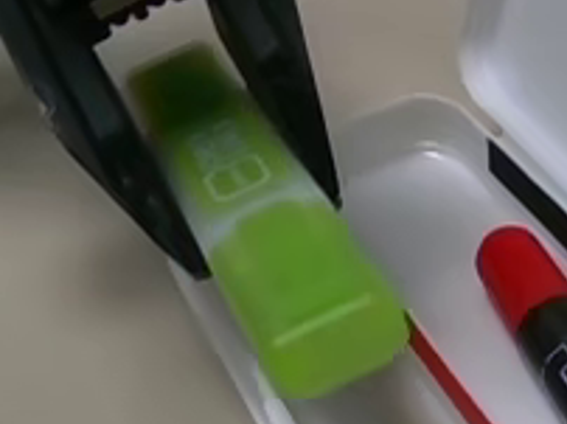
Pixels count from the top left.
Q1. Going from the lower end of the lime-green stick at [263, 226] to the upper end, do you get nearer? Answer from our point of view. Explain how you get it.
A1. Ends: upper [161, 57]; lower [357, 382]
Axis, lower to upper (right, down, forward): (-0.36, -0.56, 0.75)
Result: no

